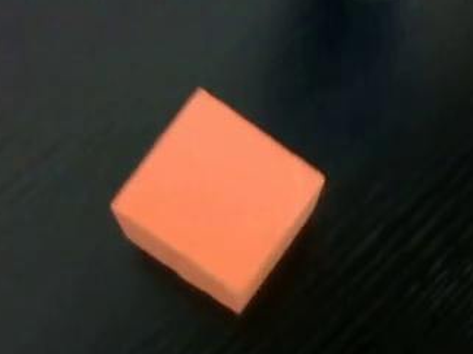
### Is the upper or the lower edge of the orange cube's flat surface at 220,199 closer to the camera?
the lower edge

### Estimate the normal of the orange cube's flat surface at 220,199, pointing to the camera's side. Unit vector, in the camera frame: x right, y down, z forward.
[0.00, -0.40, -0.92]

